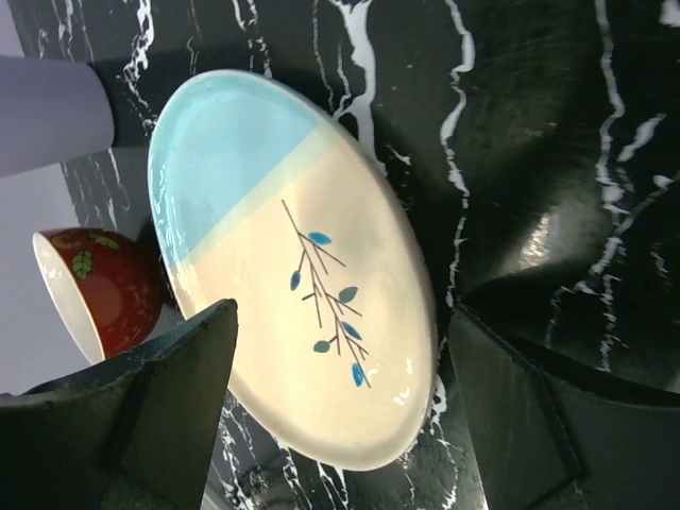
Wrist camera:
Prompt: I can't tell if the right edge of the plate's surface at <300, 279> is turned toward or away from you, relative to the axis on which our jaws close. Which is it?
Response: Toward me

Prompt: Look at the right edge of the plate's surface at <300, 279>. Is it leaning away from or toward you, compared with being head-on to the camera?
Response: Toward me

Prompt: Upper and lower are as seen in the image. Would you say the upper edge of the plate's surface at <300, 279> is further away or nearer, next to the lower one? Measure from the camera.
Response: Nearer

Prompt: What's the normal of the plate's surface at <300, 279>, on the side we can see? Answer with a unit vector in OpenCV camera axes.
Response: (-0.68, 0.33, -0.65)

